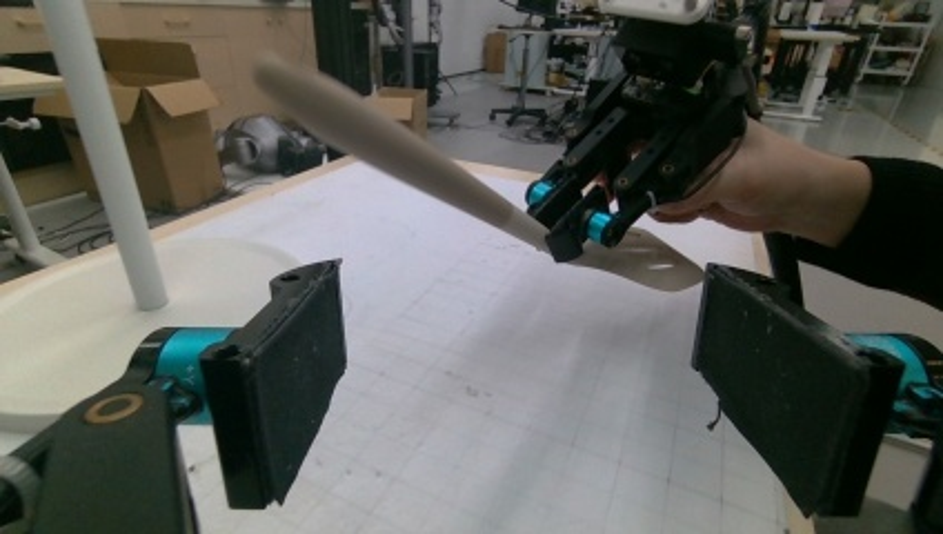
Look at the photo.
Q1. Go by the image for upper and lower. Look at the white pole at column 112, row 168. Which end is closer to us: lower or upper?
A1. upper

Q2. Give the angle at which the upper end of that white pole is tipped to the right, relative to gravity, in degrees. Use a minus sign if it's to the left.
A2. 0

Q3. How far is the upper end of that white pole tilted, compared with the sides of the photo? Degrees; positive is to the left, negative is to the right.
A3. 17

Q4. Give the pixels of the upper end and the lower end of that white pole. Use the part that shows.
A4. column 60, row 0 and column 154, row 309

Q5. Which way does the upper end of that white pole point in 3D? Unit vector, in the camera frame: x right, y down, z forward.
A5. x=0.06, y=-0.88, z=-0.47

